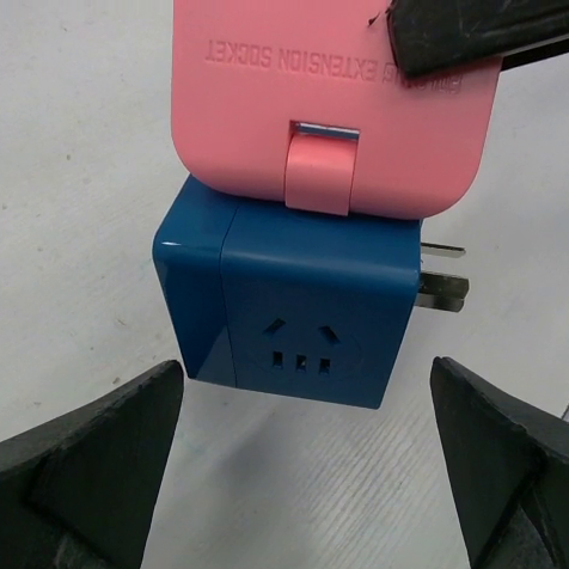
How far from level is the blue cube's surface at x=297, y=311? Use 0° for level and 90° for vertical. 76°
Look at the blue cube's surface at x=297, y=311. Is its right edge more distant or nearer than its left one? nearer
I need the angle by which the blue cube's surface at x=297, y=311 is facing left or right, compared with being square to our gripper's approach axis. left by 6°
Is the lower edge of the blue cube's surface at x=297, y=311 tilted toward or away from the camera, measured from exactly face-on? away
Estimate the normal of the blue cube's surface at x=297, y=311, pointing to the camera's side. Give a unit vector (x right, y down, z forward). (-0.17, 0.73, -0.66)
